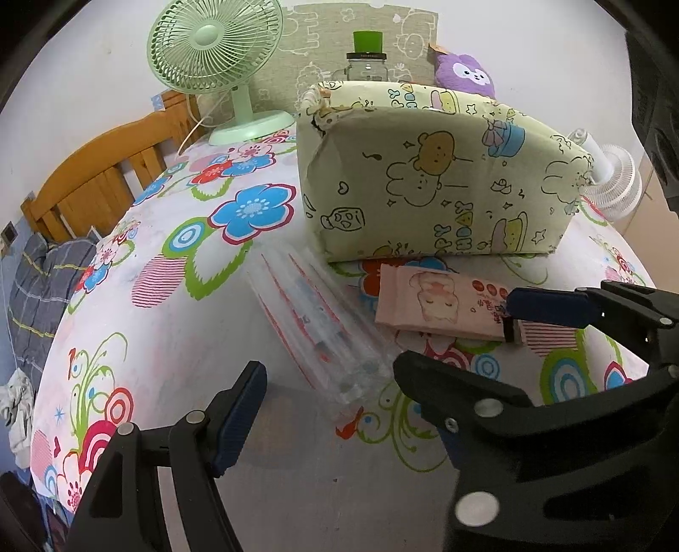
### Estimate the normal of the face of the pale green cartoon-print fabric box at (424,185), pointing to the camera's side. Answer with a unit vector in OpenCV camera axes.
x=0.08, y=0.76, z=-0.64

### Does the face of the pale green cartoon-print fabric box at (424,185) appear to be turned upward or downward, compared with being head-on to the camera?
Down.

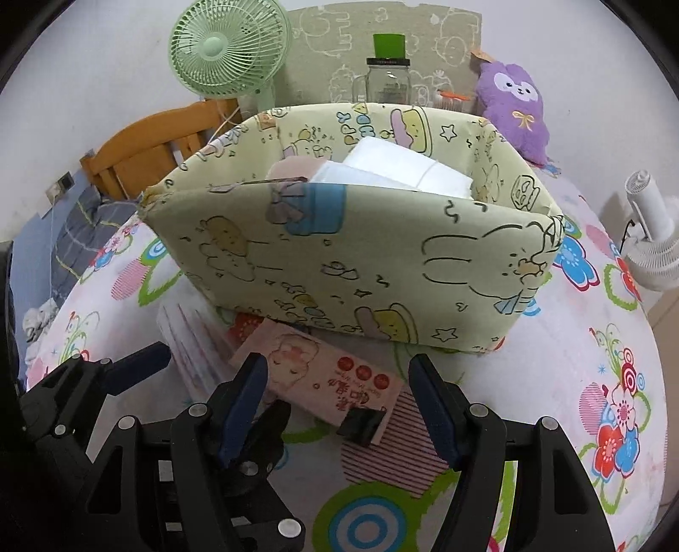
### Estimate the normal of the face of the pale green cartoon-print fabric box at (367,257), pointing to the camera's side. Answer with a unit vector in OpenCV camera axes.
x=-0.23, y=0.75, z=-0.62

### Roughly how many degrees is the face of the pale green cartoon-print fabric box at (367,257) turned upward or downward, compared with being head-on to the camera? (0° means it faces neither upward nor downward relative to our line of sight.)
Down by 45 deg.

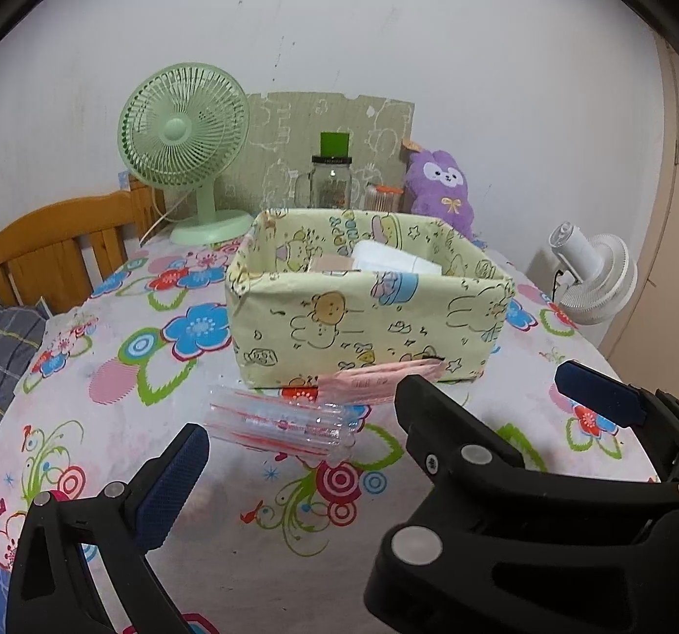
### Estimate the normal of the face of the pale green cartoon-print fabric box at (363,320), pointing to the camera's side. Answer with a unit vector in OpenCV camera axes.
x=0.12, y=0.59, z=-0.80

